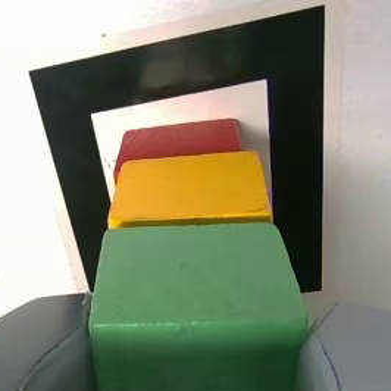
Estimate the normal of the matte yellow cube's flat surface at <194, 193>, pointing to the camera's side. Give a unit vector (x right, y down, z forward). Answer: [-0.05, -0.92, -0.39]
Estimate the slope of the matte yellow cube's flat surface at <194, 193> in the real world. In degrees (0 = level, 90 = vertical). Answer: 89 deg
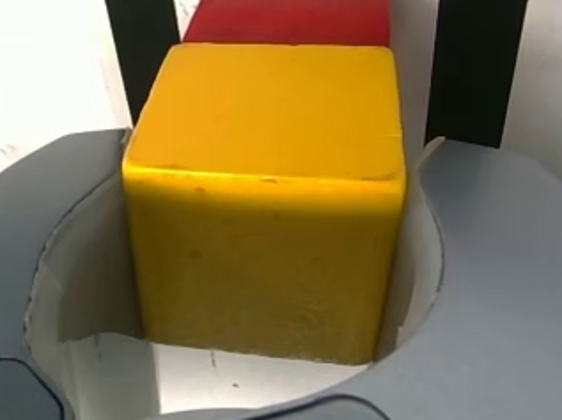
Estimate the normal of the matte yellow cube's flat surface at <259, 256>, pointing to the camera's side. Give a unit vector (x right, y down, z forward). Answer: [-0.08, 0.59, -0.80]
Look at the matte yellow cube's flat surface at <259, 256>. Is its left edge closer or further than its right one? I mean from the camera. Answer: further
